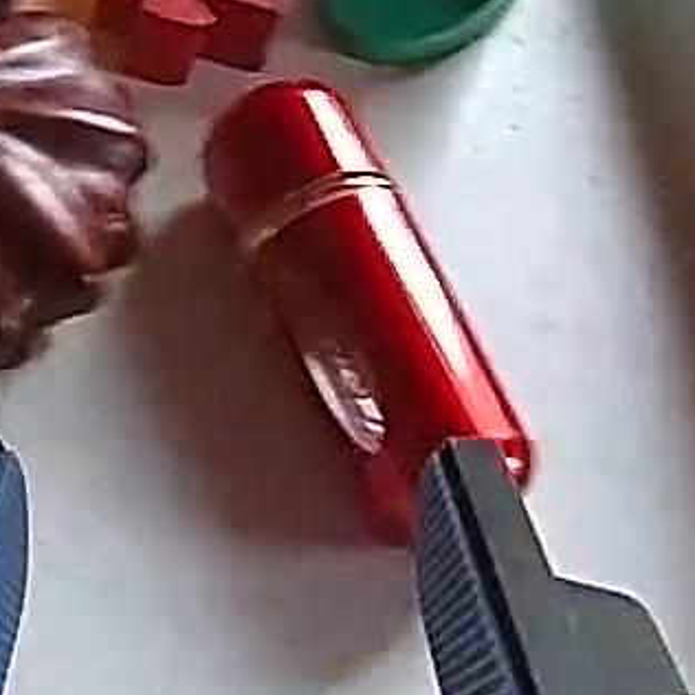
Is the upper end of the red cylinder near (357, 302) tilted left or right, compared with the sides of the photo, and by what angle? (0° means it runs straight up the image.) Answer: Left by 28 deg
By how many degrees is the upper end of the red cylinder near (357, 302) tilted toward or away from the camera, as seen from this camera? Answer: Away from the camera by 18 deg
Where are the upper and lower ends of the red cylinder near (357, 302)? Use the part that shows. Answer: (244, 91) and (468, 512)
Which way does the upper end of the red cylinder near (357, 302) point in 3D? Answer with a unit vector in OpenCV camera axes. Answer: (-0.44, -0.85, 0.28)
